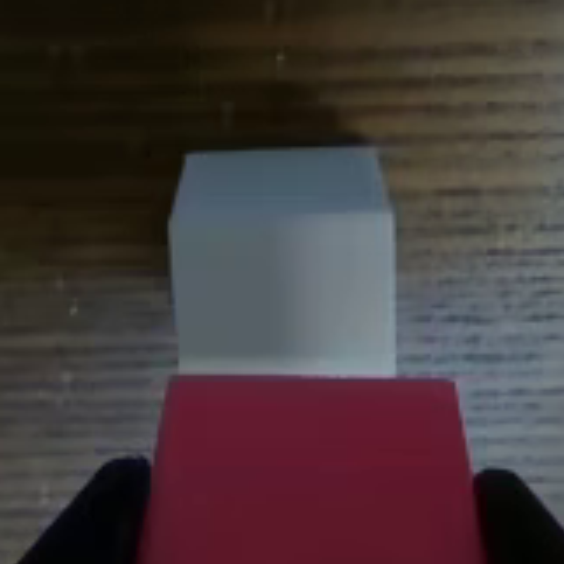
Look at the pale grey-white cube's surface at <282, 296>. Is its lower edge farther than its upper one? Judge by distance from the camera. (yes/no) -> yes
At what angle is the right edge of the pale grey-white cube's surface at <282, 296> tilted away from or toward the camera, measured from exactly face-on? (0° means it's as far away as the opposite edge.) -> 1° away from the camera
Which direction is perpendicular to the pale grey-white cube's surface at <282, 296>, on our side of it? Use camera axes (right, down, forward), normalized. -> x=0.02, y=0.26, z=-0.96
